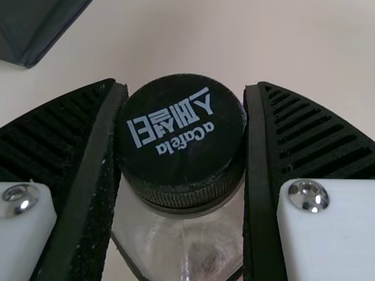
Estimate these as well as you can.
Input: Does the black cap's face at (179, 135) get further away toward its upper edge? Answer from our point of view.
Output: Yes
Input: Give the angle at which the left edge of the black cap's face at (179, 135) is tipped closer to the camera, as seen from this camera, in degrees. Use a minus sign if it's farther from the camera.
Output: -7
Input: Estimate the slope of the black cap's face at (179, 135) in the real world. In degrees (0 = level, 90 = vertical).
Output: 4°
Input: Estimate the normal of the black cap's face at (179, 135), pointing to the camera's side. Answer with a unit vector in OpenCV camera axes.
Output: x=-0.09, y=-0.42, z=-0.90
